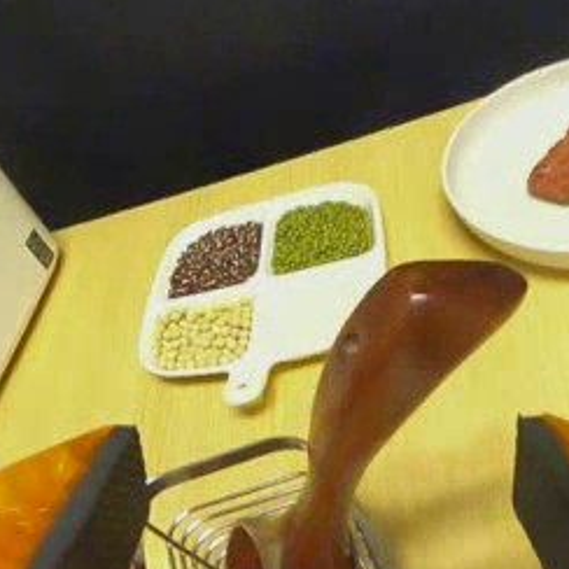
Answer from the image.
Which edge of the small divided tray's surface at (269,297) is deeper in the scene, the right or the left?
left

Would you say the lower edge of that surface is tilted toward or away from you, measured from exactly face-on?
toward

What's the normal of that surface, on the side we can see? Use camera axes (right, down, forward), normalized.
(-0.39, -0.67, -0.63)

